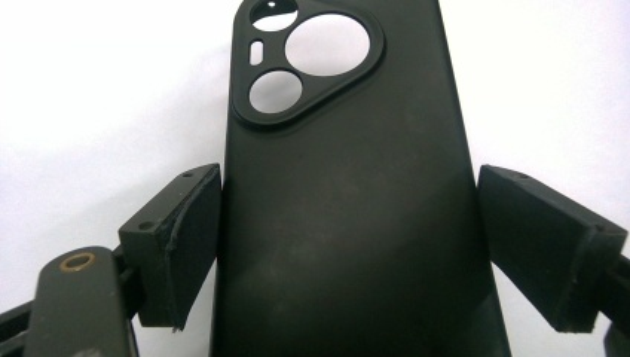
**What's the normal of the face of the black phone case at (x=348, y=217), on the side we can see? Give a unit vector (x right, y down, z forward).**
x=-0.05, y=-0.35, z=-0.93

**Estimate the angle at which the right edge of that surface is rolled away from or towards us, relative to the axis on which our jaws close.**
3 degrees towards us

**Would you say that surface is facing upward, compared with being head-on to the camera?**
yes

